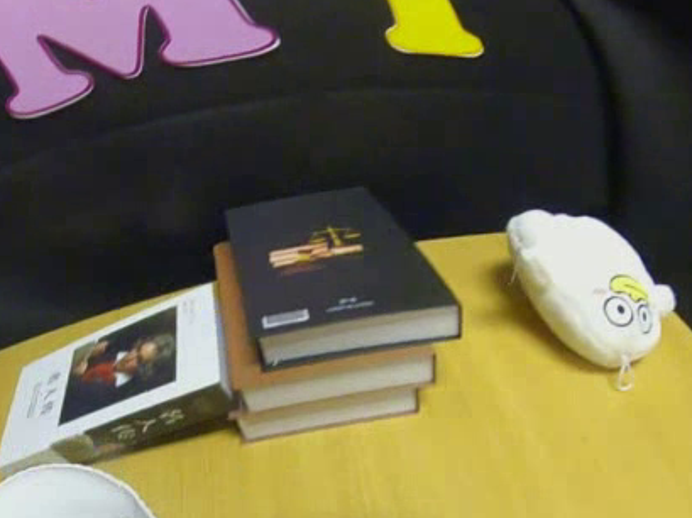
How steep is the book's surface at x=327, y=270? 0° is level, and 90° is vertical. 2°
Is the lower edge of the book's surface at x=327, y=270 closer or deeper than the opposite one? closer
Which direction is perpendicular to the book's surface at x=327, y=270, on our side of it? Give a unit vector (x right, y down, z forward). x=-0.13, y=-0.85, z=-0.51
